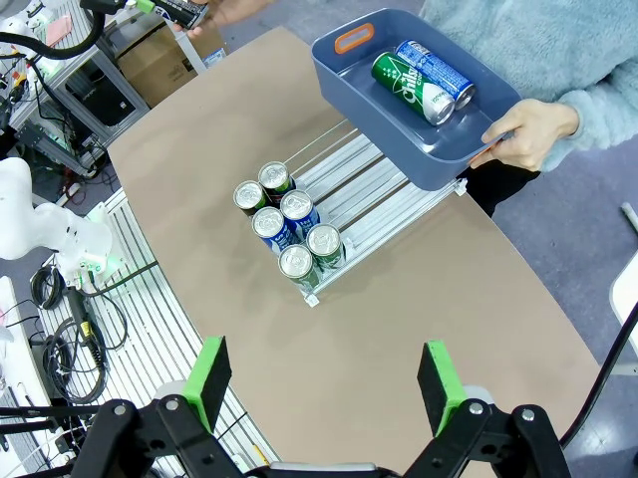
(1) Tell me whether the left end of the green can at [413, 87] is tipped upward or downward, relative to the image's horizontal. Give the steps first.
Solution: Ends: left [375, 60]; right [450, 116]
Result: upward
